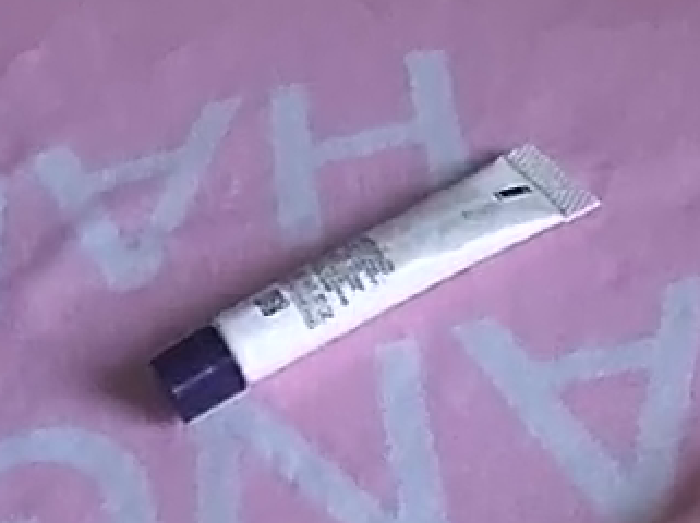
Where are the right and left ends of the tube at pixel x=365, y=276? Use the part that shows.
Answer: x=572, y=164 and x=162, y=397
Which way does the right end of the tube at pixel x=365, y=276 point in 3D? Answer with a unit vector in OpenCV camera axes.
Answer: [0.83, -0.48, 0.29]
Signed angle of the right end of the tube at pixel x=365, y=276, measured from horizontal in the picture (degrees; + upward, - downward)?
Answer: 30
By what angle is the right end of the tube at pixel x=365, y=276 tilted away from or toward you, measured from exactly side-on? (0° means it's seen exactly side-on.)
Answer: Away from me by 18°
